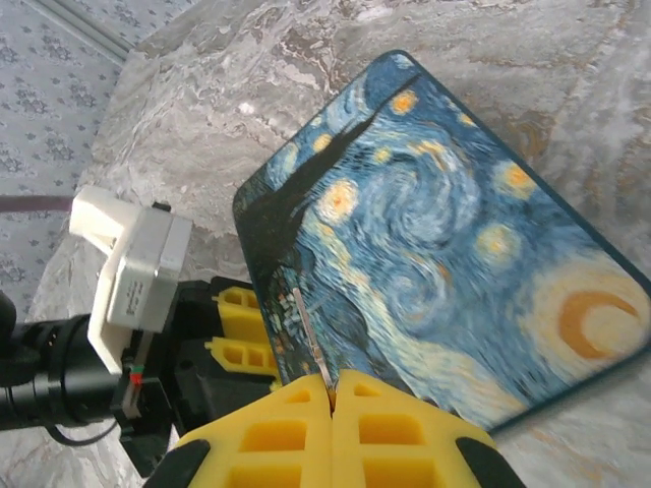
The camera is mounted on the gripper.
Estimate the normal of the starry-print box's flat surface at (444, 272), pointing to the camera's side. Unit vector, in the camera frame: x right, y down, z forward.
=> [-0.59, -0.32, -0.74]
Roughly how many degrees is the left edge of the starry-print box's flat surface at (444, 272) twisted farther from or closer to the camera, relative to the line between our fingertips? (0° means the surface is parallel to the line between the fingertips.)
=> farther from the camera by 35°
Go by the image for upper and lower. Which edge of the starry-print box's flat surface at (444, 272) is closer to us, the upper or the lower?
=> the lower edge
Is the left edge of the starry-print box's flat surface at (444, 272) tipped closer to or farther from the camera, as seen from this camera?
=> farther from the camera
